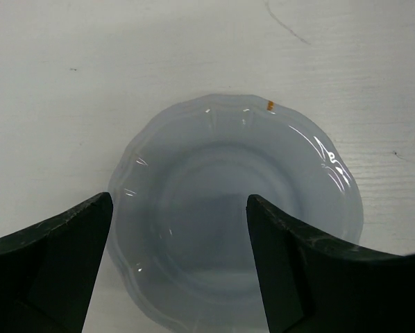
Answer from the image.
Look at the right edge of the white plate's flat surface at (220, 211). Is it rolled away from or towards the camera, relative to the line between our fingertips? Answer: Towards the camera
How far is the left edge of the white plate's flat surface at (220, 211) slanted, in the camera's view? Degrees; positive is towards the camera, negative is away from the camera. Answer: -6
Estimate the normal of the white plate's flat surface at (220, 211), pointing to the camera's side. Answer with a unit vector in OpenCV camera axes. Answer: x=-0.15, y=-0.05, z=-0.99
